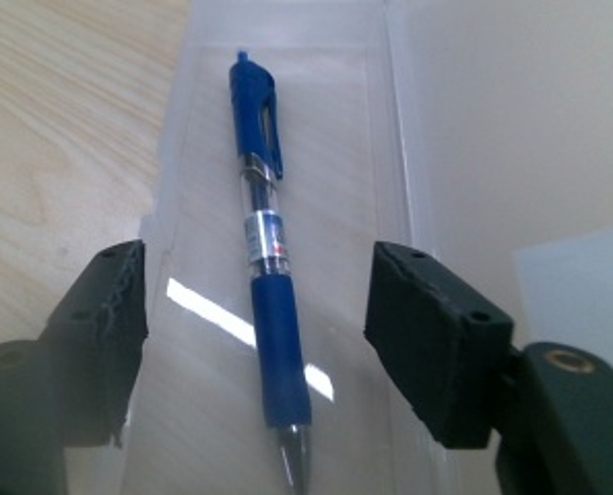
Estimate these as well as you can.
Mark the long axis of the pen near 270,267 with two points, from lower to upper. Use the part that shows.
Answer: 296,494 and 245,51
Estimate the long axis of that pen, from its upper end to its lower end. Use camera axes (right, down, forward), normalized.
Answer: [0.14, 0.89, -0.44]
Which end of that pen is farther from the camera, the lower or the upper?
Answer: Upper
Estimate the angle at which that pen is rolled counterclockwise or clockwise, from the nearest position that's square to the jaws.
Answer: 4° CCW
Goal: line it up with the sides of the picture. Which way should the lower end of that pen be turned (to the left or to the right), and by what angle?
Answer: Turn it 7° left
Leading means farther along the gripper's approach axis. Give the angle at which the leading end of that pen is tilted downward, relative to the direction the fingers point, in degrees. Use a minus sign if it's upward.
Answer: -46
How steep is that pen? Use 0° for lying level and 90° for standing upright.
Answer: 1°
